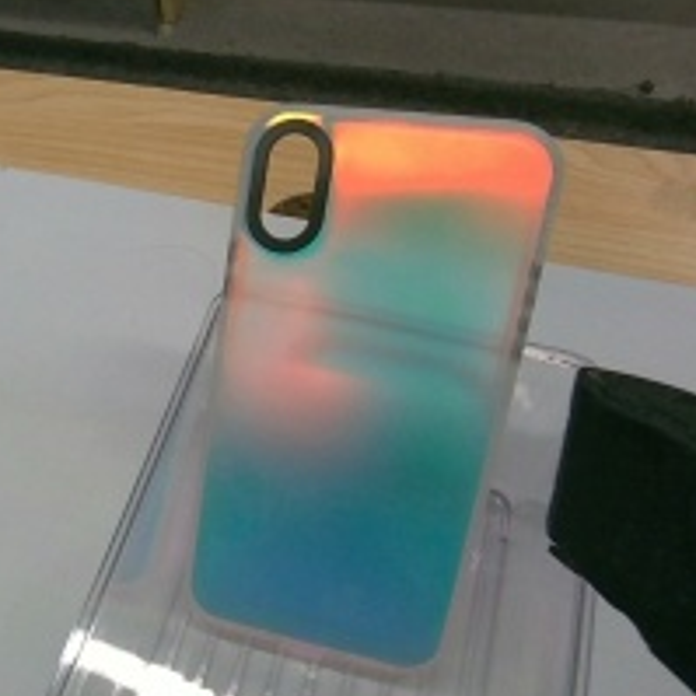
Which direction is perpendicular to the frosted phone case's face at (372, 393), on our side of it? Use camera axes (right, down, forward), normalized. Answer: [-0.04, 0.21, -0.98]
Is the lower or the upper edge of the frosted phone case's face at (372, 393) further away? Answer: Lower.
